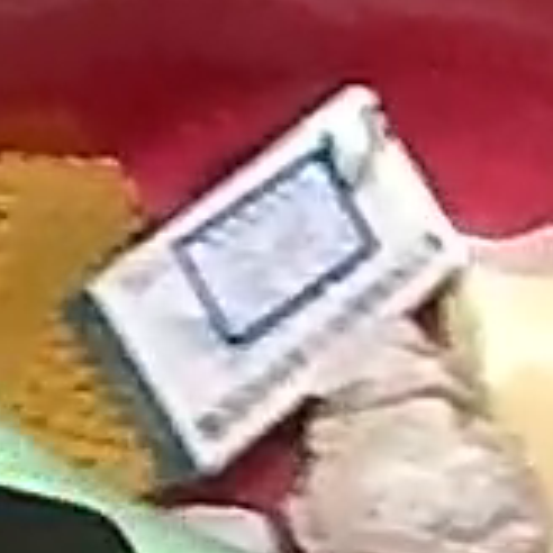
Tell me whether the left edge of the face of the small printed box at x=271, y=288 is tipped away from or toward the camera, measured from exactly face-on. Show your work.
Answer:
Normal (right, down, forward): x=0.44, y=-0.24, z=-0.86
Result: toward
